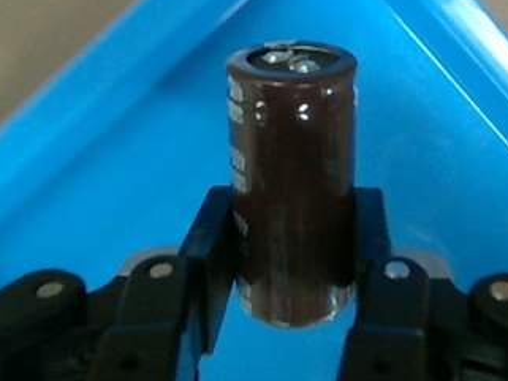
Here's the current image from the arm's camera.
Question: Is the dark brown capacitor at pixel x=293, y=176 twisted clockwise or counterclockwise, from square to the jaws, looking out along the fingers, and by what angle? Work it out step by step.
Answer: Ends: lower x=302, y=326; upper x=285, y=41
Axis, upper to lower (right, down, forward): (0.08, 0.89, 0.45)
Fingers: (0.12, -0.36, 0.93)
Result: 1° counterclockwise

